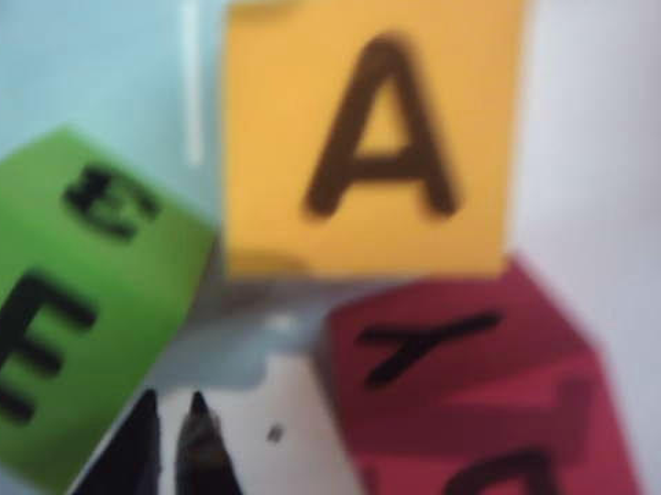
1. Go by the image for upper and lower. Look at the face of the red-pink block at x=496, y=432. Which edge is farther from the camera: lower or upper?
Lower
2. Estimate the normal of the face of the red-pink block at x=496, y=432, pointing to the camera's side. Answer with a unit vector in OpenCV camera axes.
[0.06, 0.35, -0.93]
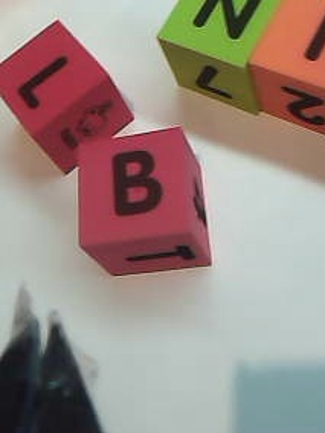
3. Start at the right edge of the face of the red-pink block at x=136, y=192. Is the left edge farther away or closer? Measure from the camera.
Farther away
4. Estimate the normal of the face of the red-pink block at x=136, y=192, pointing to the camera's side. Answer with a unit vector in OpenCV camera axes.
[-0.22, -0.33, -0.92]
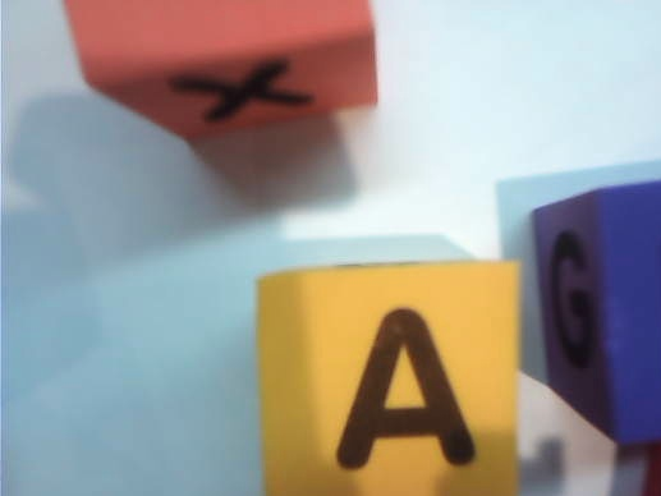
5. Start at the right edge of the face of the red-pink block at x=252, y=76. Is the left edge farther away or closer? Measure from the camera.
Closer
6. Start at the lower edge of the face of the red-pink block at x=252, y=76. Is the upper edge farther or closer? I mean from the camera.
Closer
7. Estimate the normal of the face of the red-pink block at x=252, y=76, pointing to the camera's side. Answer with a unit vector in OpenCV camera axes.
[0.21, 0.98, -0.02]
